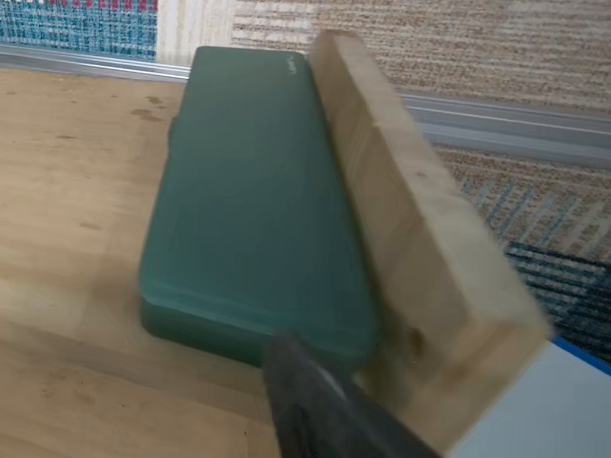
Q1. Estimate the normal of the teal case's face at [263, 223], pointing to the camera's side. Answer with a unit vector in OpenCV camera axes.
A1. x=0.23, y=-0.71, z=-0.67

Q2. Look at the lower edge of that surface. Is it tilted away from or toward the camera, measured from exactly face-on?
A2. toward

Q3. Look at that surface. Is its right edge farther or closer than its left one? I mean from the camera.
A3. farther

